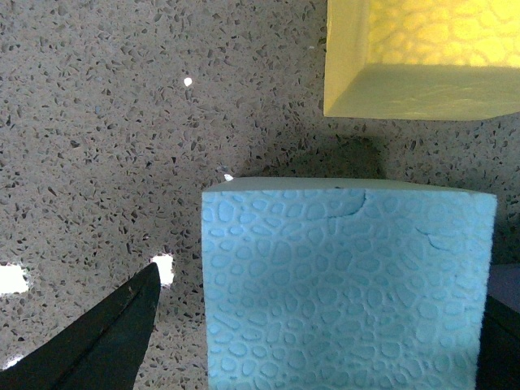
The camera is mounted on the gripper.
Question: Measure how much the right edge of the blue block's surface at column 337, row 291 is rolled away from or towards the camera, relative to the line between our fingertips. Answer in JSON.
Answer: {"direction": "towards", "degrees": 3}

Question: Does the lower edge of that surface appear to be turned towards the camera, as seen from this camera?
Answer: Nope

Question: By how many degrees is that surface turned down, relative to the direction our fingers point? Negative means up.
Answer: -25

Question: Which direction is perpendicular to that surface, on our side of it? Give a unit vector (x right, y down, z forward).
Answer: (-0.05, 0.07, -1.00)

